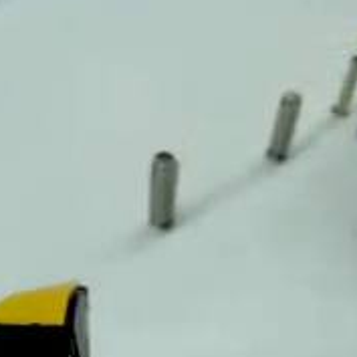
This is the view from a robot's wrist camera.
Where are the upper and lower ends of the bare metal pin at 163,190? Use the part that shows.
166,152 and 161,228
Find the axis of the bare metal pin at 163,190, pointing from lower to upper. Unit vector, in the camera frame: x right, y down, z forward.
[0.08, -0.68, -0.73]
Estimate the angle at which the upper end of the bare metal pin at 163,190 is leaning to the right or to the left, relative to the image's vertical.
4 degrees right.
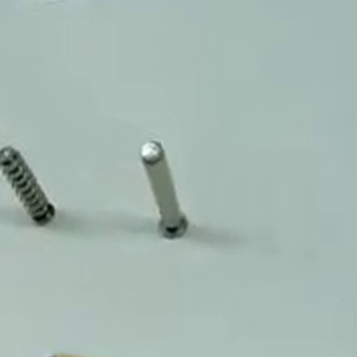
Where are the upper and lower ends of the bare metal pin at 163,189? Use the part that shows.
148,142 and 176,237
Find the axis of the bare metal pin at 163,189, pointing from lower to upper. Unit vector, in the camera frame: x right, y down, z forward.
[-0.19, -0.67, -0.72]
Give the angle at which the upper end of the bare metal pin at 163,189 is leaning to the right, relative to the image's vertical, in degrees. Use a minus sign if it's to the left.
-16
